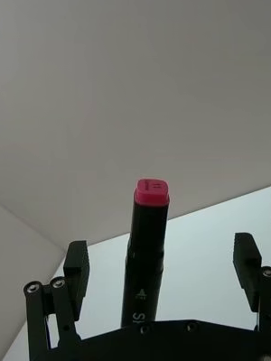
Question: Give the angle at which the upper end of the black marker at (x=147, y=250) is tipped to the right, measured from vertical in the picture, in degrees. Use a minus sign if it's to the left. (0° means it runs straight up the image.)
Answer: 6

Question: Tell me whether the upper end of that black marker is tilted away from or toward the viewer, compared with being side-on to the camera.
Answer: toward the viewer

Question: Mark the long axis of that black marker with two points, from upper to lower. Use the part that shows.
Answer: (x=155, y=179) and (x=138, y=328)

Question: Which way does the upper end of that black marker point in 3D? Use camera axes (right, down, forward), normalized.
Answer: [0.08, -0.91, -0.41]

